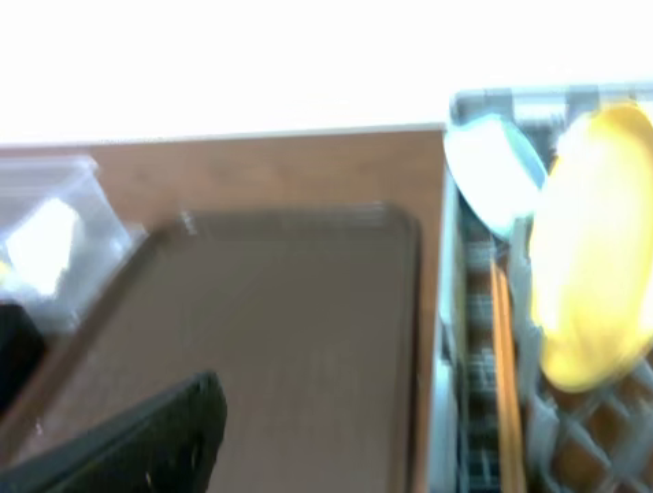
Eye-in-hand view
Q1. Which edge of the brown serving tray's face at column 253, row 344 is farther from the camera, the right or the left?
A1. The left edge

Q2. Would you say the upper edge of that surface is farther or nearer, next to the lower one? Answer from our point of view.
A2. Farther

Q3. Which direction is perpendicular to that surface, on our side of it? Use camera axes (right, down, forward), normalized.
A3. x=-0.22, y=-0.73, z=-0.64

